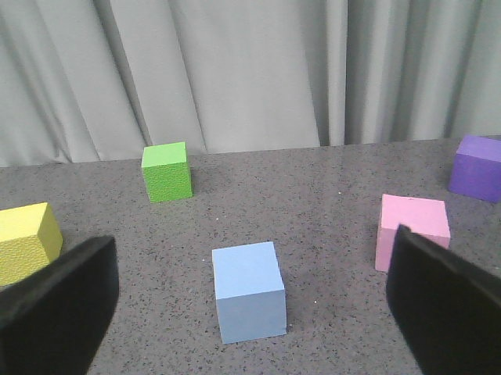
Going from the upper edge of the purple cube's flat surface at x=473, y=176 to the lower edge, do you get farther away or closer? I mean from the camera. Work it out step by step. Normal (right, down, forward): x=-0.58, y=0.49, z=-0.65
Result: farther away
